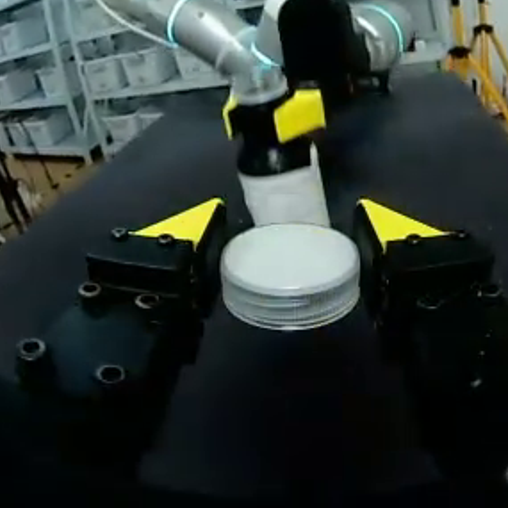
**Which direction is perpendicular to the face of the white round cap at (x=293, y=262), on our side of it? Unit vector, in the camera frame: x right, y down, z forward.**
[-0.10, -0.76, -0.64]

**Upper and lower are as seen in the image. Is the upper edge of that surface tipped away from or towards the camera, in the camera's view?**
Away from the camera

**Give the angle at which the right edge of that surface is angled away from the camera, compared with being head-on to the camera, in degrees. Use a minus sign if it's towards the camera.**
-5

